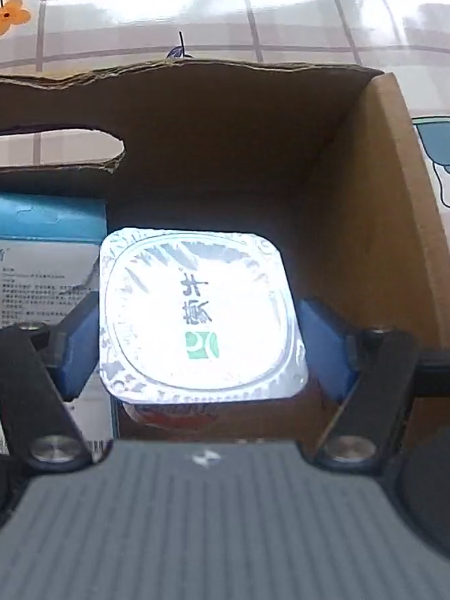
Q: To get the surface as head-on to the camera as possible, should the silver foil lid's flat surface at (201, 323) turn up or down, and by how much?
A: Turn it 22 degrees down.
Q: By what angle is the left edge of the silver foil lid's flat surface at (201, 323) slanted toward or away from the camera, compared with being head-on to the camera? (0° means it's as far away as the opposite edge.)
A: 7 degrees toward.
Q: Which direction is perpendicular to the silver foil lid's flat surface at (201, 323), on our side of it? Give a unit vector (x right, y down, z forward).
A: (0.16, -0.41, -0.90)
